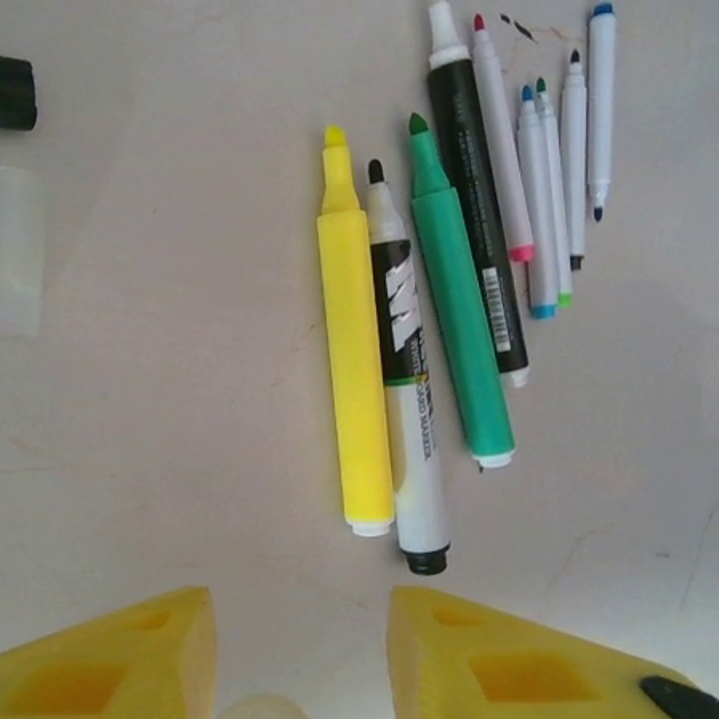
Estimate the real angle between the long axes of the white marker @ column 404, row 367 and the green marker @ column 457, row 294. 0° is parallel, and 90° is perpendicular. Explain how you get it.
Ends: lower column 428, row 574; upper column 379, row 158
Axis, upper to lower (right, down, forward): [0.12, 0.99, 0.09]
Other ends: upper column 415, row 114; lower column 496, row 467
Other axis, lower to upper: [-0.25, -0.95, -0.17]
Result: 9 degrees.

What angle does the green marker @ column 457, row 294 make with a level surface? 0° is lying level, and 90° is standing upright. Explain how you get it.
Ends: upper column 415, row 114; lower column 496, row 467
Axis, lower to upper (right, down, forward): [-0.25, -0.95, -0.17]
Up: [0.63, 0.00, -0.78]
Result: 1 degree.

